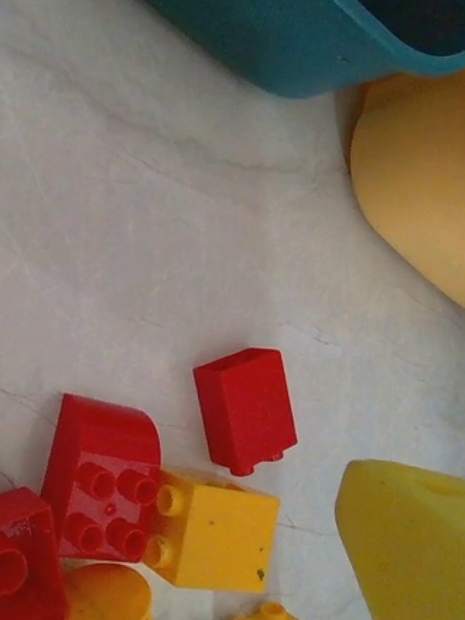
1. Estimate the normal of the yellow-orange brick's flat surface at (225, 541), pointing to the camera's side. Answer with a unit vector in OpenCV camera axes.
(0.68, -0.01, -0.73)
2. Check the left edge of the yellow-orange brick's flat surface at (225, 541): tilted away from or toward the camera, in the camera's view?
Toward the camera
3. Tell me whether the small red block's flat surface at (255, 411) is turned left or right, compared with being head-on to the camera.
Right
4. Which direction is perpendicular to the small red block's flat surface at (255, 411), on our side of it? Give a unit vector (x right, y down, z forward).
(0.65, -0.01, -0.76)
